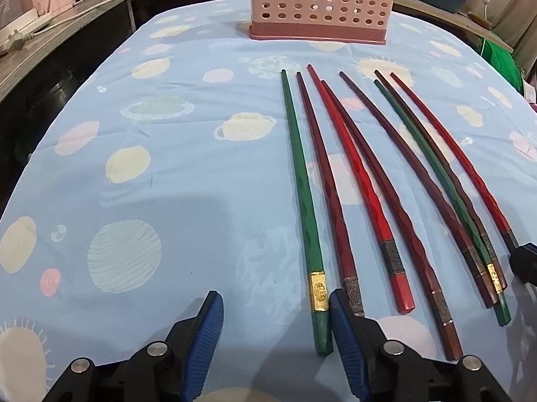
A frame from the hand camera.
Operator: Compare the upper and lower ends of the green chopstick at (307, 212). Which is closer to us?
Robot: lower
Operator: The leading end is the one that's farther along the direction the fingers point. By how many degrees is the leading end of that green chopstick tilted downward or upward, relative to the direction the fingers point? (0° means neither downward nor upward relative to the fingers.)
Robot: 44 degrees up
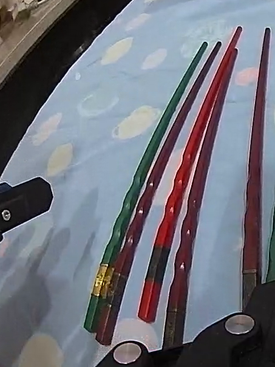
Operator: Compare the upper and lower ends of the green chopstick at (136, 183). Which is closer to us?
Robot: lower
